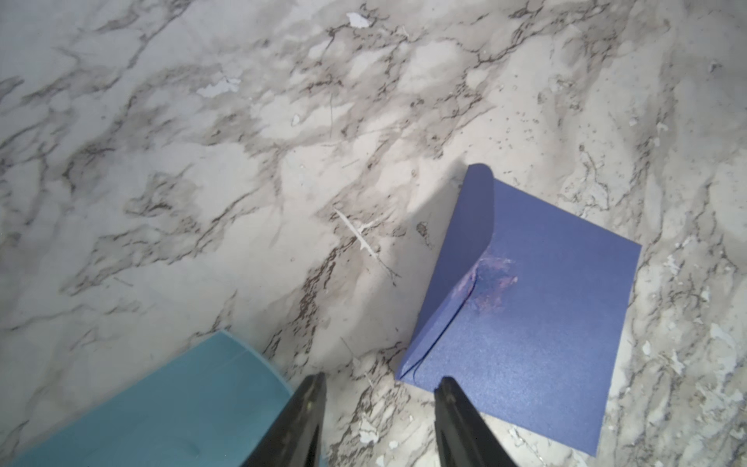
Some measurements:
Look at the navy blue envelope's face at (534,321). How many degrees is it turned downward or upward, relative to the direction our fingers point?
Up by 34°.
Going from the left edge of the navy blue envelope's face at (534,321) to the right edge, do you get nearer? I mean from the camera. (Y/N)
N
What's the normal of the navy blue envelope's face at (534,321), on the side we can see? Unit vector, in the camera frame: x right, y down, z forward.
x=0.10, y=-0.13, z=-0.99
